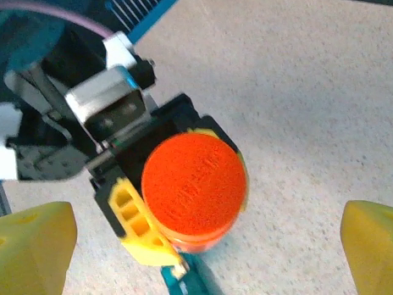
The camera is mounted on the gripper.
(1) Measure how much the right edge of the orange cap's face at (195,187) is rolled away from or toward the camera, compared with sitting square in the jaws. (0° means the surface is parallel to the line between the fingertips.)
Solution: Away by 2°.
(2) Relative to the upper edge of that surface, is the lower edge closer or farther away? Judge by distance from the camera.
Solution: Closer.
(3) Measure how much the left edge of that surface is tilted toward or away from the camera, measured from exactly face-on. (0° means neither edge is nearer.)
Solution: 0°.
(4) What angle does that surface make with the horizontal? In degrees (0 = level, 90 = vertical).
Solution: 30°.
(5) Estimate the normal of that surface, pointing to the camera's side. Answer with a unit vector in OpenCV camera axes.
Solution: (0.01, -0.36, -0.93)
